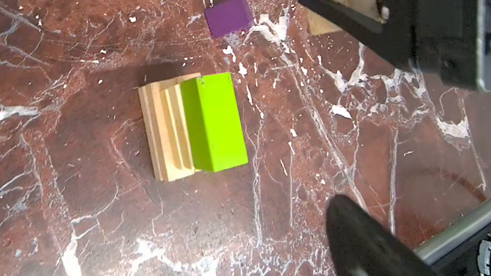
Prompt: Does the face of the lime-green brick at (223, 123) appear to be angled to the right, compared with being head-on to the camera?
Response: yep

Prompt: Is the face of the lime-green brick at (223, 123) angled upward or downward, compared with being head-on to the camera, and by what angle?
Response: up by 4 deg

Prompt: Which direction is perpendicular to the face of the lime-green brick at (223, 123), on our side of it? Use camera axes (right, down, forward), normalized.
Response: (0.57, -0.03, -0.82)

